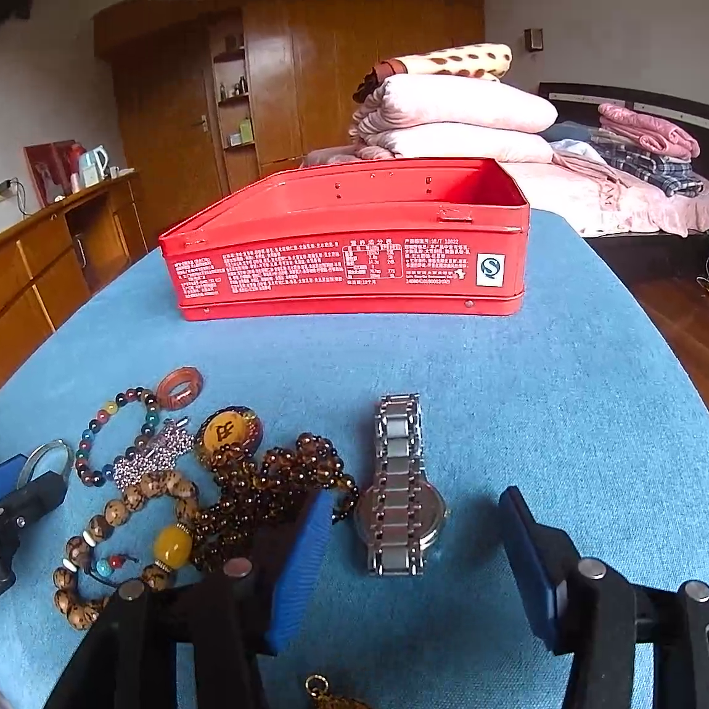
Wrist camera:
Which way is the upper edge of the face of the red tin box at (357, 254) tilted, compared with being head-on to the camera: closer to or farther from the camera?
Closer.
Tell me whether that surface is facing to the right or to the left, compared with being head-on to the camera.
Left.
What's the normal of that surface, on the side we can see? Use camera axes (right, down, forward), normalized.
x=-0.22, y=0.59, z=-0.78
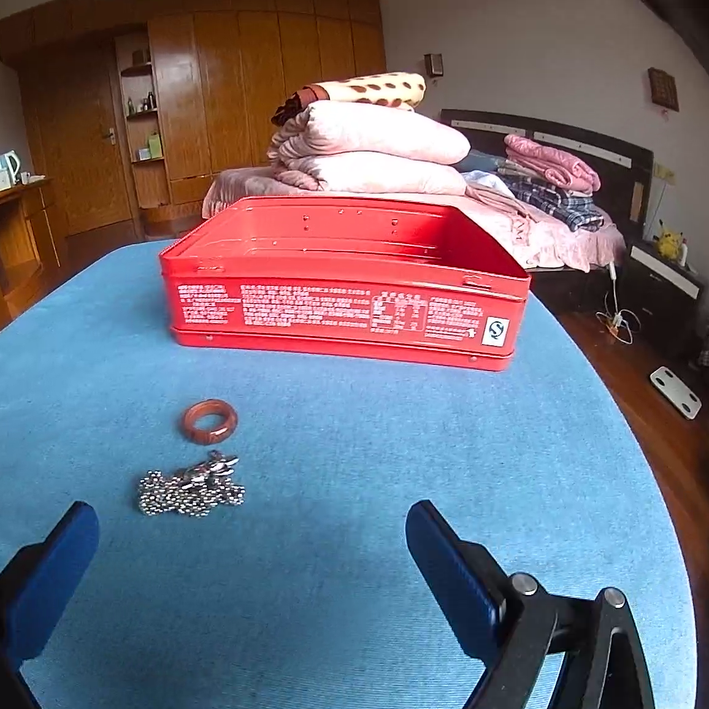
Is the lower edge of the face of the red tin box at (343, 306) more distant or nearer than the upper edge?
More distant.
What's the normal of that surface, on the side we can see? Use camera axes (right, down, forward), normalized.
x=-0.03, y=0.53, z=-0.85
